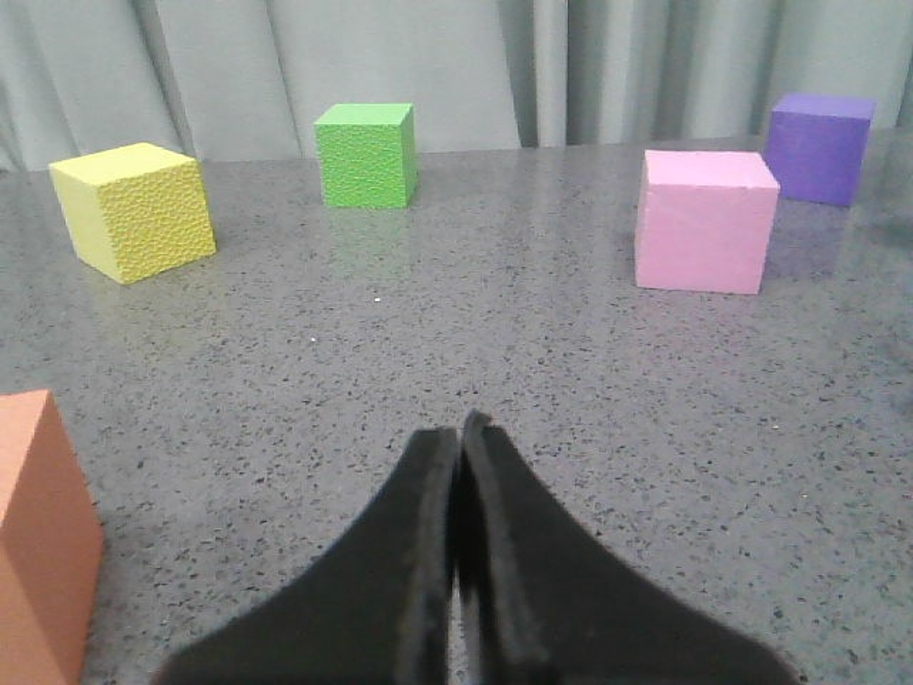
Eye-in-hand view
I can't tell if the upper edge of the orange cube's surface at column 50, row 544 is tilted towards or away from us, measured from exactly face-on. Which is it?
Away from us.
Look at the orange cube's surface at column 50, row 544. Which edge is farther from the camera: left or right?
The right edge.
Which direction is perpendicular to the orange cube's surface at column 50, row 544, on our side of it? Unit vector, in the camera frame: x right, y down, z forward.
(0.96, -0.18, 0.23)
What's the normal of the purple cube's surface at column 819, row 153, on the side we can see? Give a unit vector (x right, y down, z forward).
(-0.53, 0.46, -0.71)
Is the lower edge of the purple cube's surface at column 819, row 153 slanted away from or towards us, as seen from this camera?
Away from us.
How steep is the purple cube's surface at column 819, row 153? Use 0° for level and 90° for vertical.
90 degrees.
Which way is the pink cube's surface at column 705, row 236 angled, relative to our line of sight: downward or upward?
Downward.
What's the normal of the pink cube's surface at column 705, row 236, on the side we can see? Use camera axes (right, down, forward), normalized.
(-0.22, 0.51, -0.83)
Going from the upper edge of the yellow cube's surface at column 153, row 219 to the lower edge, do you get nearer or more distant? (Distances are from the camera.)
More distant.
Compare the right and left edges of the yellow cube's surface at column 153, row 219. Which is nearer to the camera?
The left edge.
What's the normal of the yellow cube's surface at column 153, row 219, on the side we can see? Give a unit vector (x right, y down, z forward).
(0.74, 0.33, -0.59)
